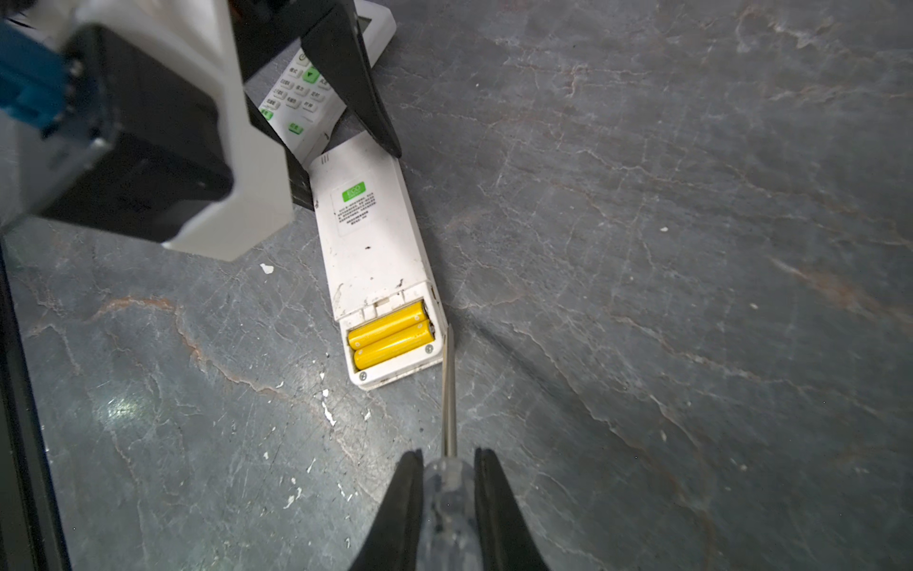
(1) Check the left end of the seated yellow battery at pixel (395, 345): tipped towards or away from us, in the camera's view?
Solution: Away from us
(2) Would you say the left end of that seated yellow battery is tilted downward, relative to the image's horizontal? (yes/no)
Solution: Yes
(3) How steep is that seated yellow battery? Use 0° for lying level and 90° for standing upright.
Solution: 3°
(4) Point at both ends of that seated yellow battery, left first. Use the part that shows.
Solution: (354, 363) and (433, 328)
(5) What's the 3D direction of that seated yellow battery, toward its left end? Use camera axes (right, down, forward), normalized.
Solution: (-0.91, 0.39, 0.15)
